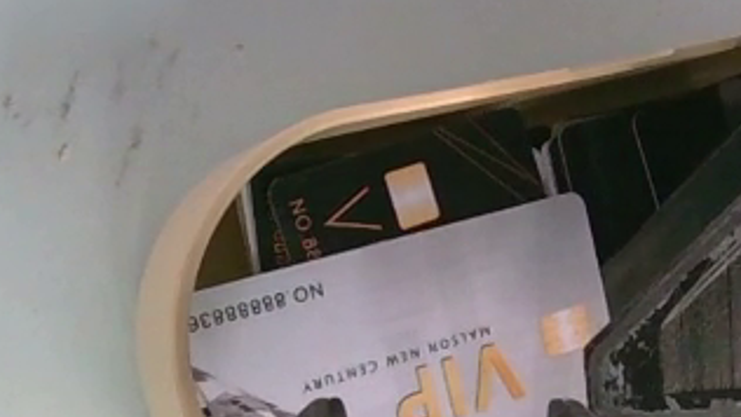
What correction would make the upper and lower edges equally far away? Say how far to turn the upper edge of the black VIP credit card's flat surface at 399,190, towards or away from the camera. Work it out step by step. Normal (right, down, forward): [0.33, 0.00, -0.94]
Result: Turn it towards the camera by 1°.
